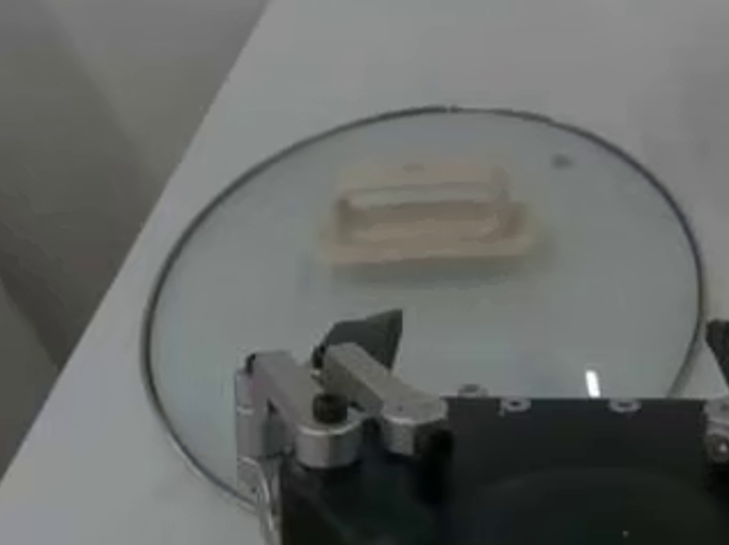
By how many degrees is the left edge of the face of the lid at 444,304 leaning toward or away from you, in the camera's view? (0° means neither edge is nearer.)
Away from me by 7°.
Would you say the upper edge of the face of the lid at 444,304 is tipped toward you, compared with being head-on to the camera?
No.
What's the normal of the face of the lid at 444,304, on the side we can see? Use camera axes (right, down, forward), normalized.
x=-0.16, y=-0.67, z=-0.73
